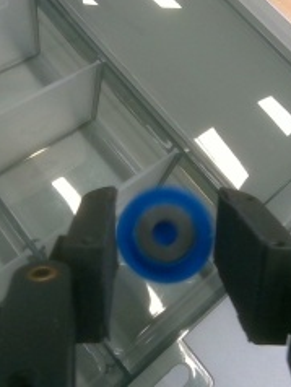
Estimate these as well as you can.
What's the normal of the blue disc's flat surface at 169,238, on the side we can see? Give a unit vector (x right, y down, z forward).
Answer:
(0.03, 0.01, -1.00)
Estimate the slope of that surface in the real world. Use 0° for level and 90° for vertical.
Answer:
24 deg
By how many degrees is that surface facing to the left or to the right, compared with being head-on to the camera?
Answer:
6 deg right
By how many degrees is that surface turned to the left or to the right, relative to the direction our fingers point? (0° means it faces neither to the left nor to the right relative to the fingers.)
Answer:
1 deg left
